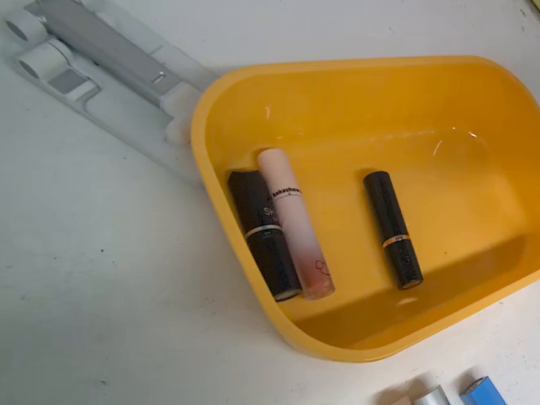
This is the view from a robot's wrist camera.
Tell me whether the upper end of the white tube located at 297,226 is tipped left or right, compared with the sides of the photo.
Left
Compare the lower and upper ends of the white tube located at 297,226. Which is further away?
Upper
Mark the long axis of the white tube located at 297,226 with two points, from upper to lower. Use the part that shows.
268,148 and 323,297
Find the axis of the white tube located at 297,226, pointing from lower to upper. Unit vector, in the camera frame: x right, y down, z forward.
[-0.27, -0.87, 0.41]
